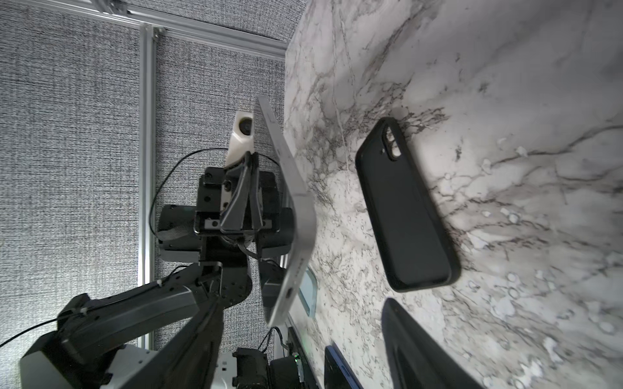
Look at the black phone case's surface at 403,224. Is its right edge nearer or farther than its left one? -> Nearer
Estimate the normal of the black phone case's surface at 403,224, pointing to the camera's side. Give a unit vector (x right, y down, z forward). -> (-0.94, 0.00, -0.35)
